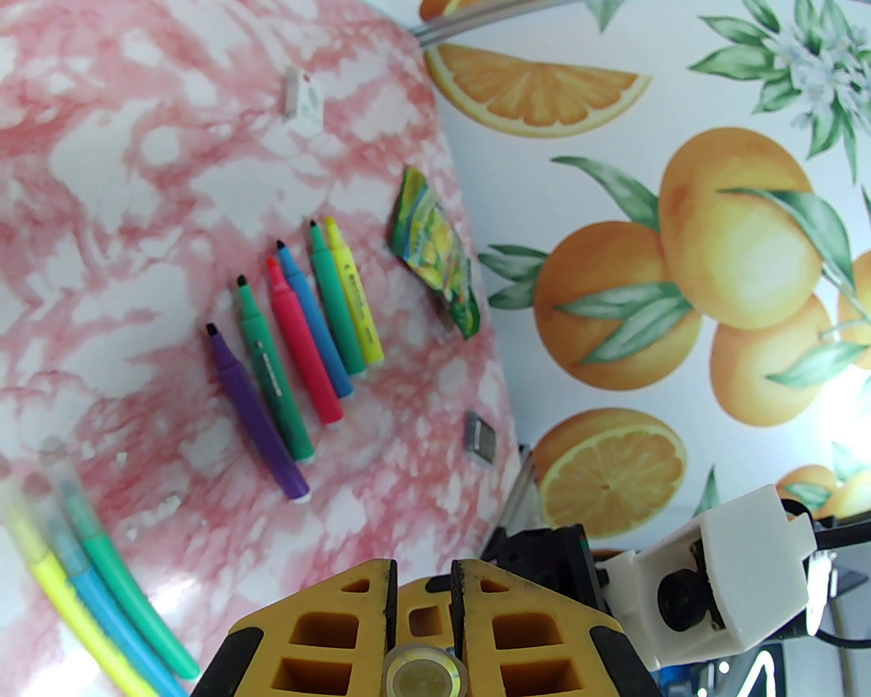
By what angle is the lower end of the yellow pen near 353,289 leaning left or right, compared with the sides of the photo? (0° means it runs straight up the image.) right by 18 degrees
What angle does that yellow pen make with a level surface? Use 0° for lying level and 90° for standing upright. 2 degrees
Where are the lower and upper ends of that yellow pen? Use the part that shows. 377,363 and 329,216
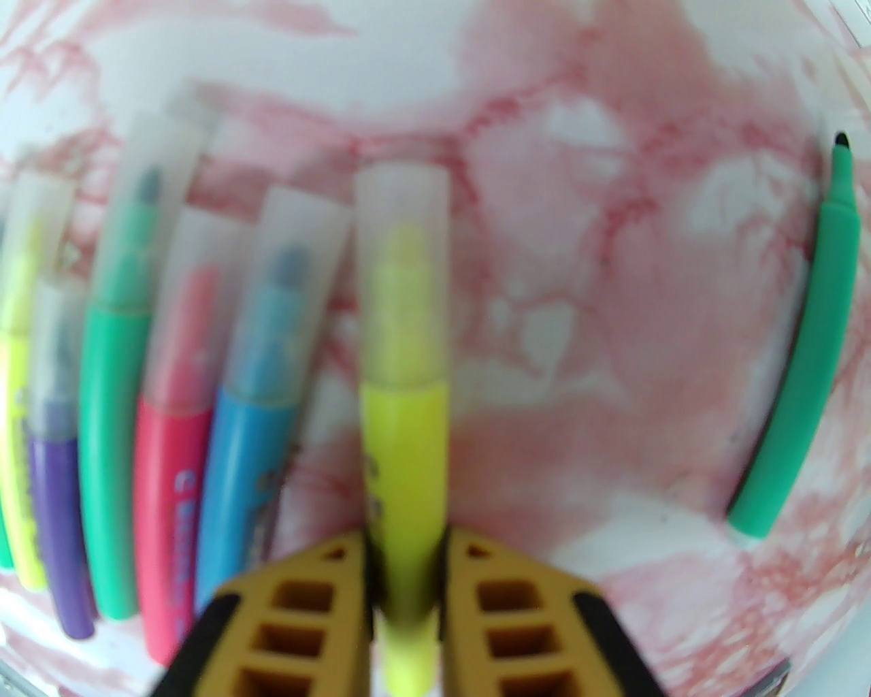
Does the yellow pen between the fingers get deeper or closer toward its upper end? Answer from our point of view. closer
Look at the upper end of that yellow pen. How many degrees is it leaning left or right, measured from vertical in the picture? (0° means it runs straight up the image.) 0 degrees
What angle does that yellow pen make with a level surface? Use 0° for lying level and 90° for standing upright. 3 degrees
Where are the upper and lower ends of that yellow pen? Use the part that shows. 406,162 and 406,696
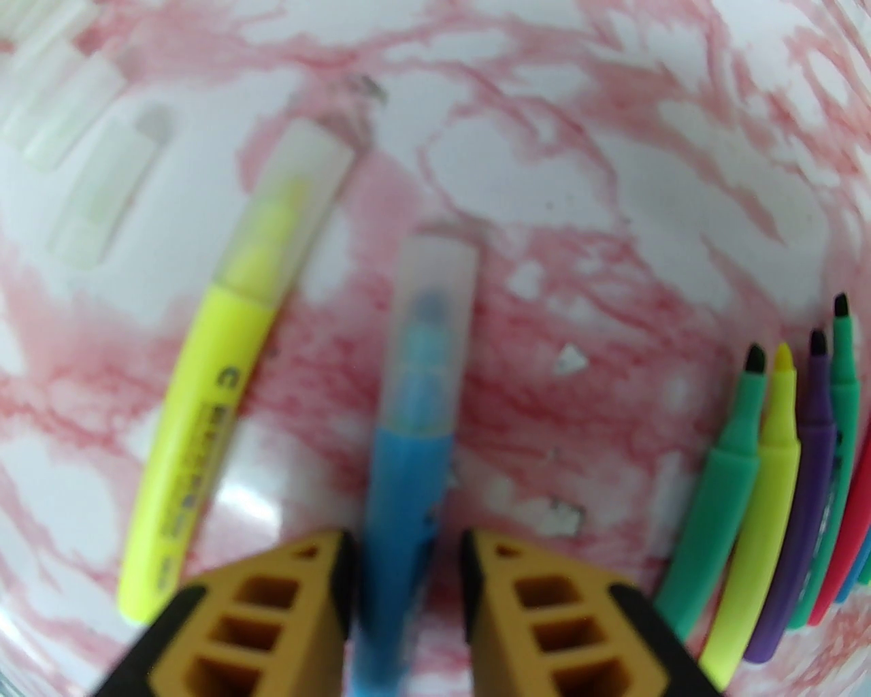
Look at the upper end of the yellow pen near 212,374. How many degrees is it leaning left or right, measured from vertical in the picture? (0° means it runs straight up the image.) right by 21 degrees
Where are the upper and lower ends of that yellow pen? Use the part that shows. 329,130 and 140,623
